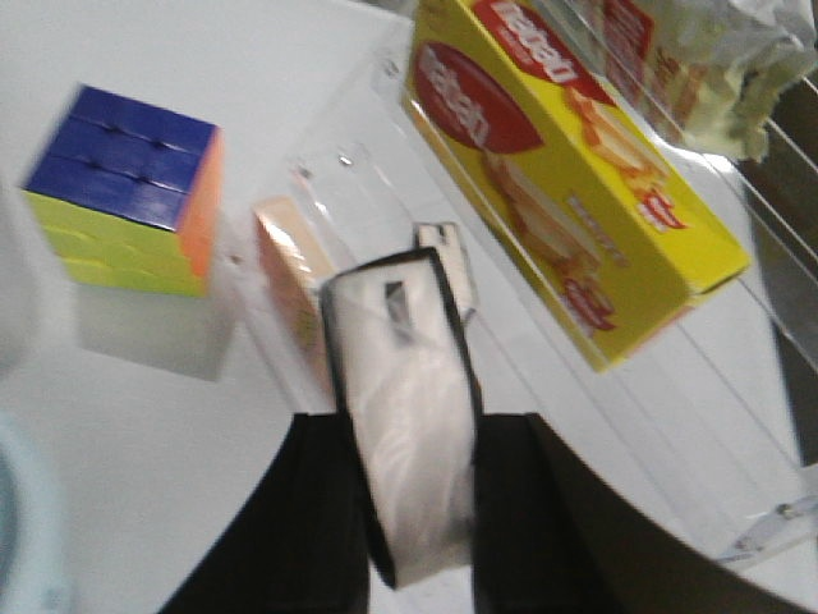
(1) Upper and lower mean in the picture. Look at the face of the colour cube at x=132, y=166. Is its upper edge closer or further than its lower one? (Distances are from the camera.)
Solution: Further
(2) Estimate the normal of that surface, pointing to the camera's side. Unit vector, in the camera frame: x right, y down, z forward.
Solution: [0.22, -0.45, -0.87]
